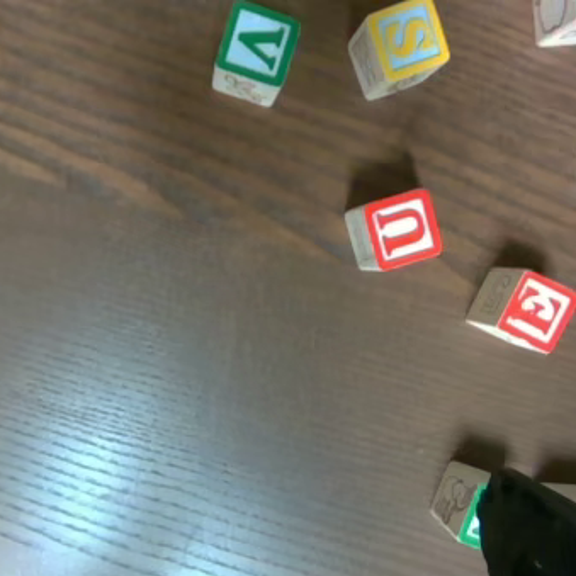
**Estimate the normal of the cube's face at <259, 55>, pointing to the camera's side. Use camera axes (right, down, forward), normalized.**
[0.17, 0.05, -0.98]

